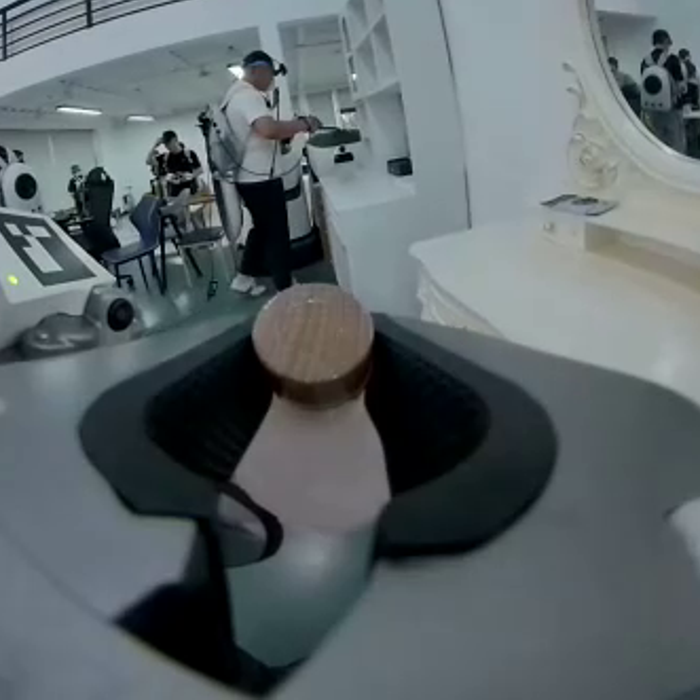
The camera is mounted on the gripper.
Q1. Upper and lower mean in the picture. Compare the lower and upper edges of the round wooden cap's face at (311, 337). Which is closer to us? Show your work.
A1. Normal (right, down, forward): x=-0.04, y=-0.16, z=-0.99
Result: The lower edge.

